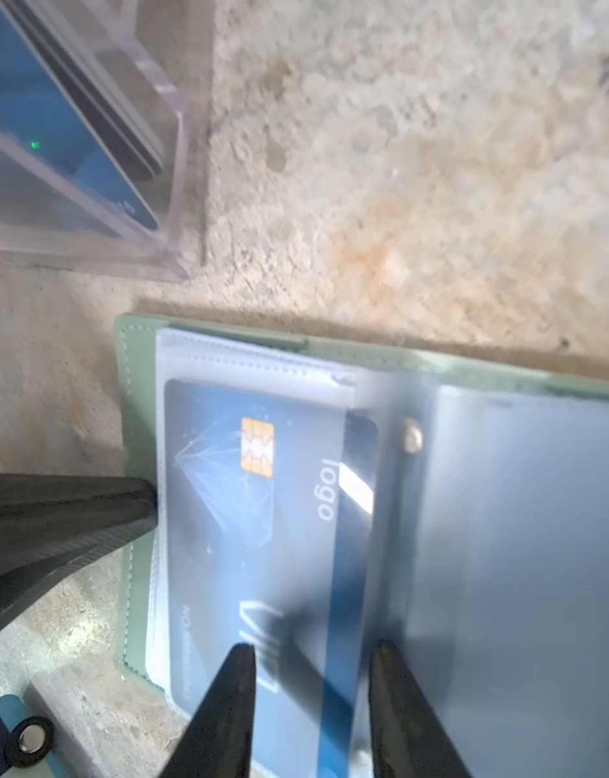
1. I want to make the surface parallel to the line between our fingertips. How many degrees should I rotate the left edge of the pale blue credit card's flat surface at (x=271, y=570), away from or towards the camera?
turn it towards the camera by 29 degrees
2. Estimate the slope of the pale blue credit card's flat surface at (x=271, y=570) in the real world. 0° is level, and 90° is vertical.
1 degree
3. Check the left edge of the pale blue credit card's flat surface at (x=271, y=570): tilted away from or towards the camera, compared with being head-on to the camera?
away from the camera
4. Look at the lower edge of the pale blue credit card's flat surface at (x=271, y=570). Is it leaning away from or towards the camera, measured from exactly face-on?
away from the camera
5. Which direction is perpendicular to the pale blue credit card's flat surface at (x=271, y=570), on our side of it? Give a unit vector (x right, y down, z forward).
x=-0.47, y=0.13, z=-0.87
